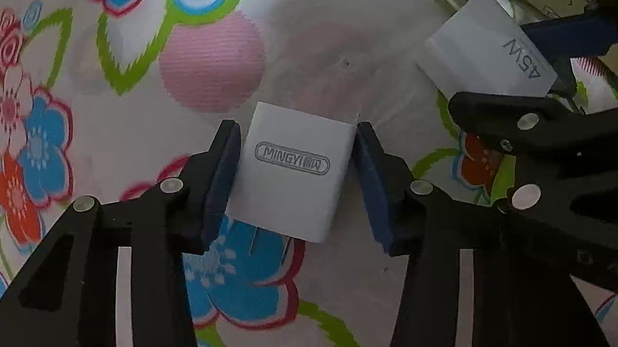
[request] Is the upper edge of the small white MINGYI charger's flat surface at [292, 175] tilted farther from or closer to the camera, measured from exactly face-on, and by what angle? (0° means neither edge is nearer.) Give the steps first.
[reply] Normal (right, down, forward): x=-0.01, y=0.00, z=-1.00
Result: 0°
